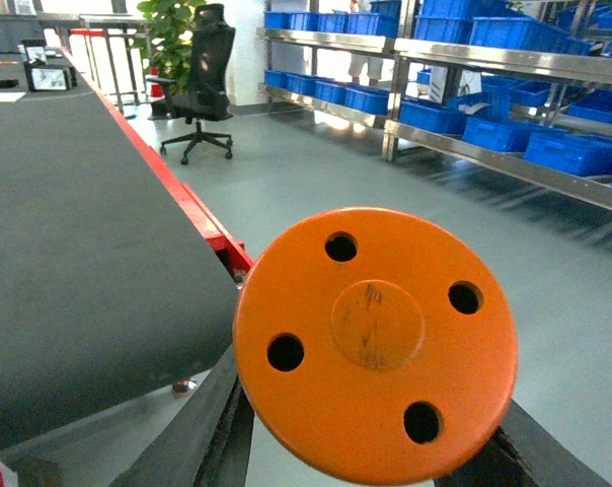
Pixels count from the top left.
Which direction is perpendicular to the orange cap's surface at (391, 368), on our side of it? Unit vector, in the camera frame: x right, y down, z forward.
[0.02, -0.20, -0.98]

